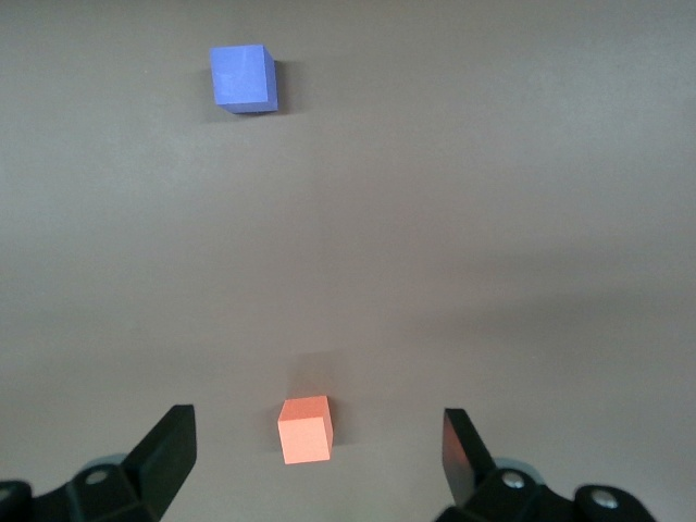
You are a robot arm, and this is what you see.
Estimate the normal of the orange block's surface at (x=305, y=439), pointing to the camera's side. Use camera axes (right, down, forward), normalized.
[-0.04, 0.14, -0.99]
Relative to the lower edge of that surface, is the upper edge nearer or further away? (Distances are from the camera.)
nearer
